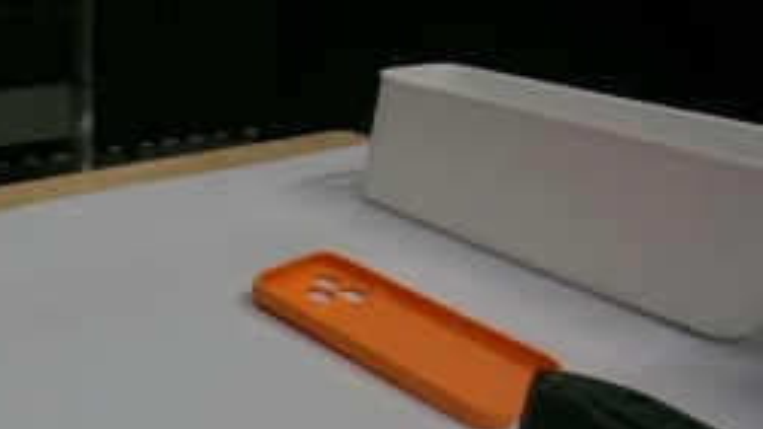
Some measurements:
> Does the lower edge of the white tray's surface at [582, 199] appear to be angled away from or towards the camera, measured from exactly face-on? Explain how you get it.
Normal (right, down, forward): x=-0.59, y=0.21, z=-0.78
Result: Away from the camera.
